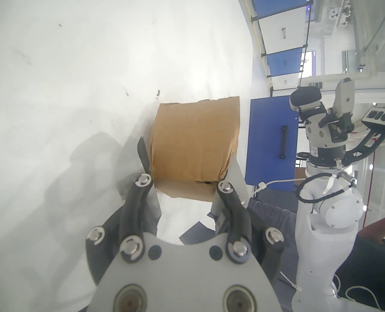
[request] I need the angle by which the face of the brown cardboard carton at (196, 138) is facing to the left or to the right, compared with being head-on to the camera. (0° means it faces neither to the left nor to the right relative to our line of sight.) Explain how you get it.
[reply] Normal (right, down, forward): (-0.14, -0.36, -0.92)
Result: Left by 7°
